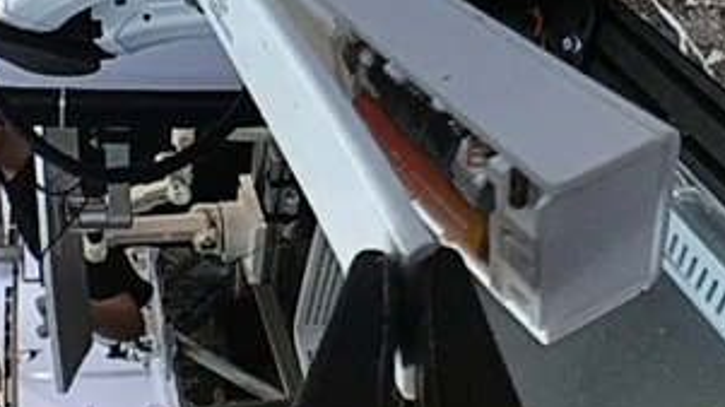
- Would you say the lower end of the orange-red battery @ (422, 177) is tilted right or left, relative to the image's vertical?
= Right
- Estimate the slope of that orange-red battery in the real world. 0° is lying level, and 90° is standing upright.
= 6°
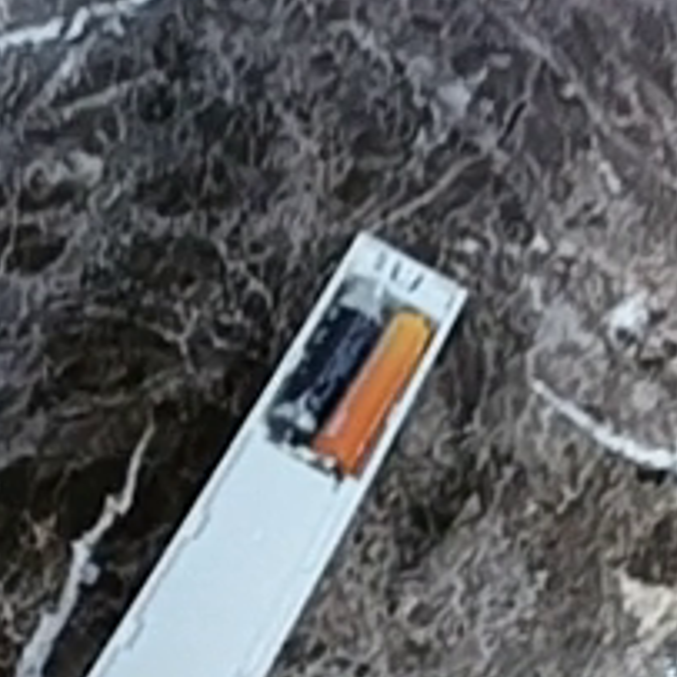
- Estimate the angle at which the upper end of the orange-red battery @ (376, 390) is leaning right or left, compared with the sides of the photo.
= 31° right
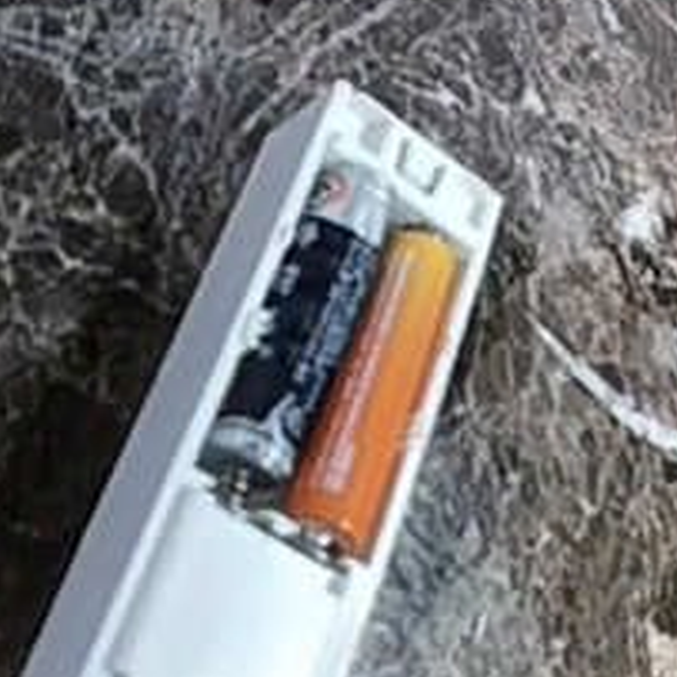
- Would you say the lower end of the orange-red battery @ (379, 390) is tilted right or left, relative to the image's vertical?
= Left
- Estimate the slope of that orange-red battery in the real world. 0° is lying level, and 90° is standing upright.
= 3°
